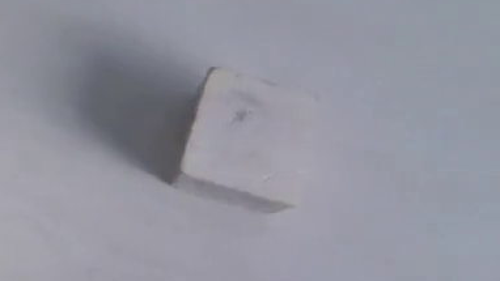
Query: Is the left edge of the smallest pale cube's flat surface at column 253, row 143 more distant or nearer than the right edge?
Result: nearer
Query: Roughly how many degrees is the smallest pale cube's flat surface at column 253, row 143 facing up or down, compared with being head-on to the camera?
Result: 10 deg up
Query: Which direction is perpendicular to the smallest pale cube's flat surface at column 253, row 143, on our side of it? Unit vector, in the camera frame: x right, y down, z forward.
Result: (0.20, -0.18, -0.96)
